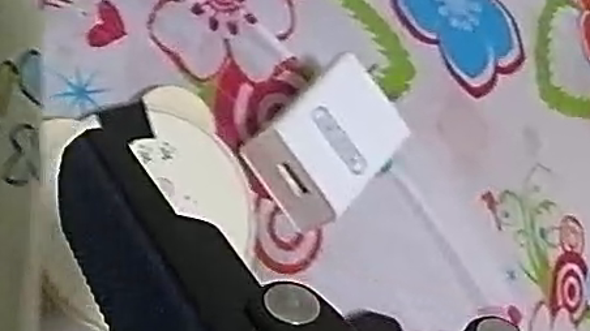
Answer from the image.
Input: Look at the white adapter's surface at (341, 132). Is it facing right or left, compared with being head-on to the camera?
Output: right
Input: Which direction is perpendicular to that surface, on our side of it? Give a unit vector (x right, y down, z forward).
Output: [0.51, -0.26, -0.82]
